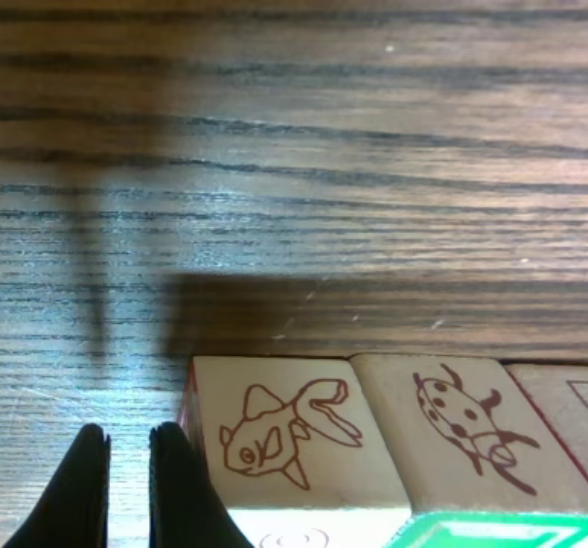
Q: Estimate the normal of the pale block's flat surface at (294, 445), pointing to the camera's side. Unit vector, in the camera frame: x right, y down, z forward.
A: [0.25, -0.76, -0.60]
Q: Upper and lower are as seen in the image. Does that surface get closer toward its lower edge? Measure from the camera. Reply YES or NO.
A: YES
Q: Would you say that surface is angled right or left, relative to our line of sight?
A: Right.
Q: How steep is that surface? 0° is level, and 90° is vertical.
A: 90°.
